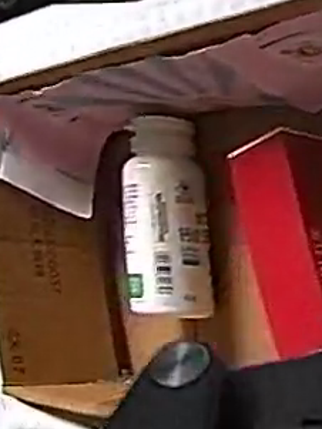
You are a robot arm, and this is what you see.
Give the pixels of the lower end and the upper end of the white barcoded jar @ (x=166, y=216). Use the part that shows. (x=169, y=317) and (x=169, y=116)
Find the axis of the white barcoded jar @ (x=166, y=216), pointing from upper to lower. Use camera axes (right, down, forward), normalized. (-0.06, 0.99, -0.15)
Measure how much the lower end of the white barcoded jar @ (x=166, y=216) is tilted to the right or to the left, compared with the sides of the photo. 0°
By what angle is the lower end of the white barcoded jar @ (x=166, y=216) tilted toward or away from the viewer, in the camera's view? toward by 8°
